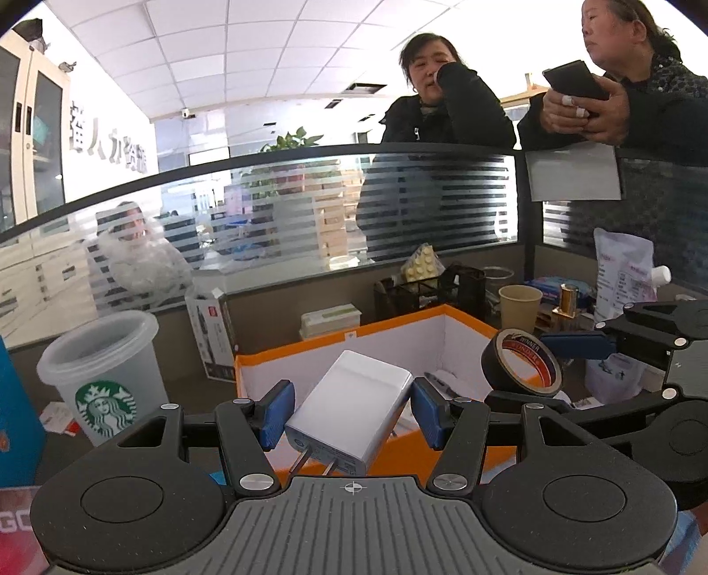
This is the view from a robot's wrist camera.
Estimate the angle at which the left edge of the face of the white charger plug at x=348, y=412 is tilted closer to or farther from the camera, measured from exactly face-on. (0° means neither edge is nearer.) 4° farther
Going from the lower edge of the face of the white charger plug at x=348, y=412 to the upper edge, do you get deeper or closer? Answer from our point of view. deeper
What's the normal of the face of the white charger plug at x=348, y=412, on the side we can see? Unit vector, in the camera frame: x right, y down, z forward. x=-0.05, y=-0.83, z=-0.55
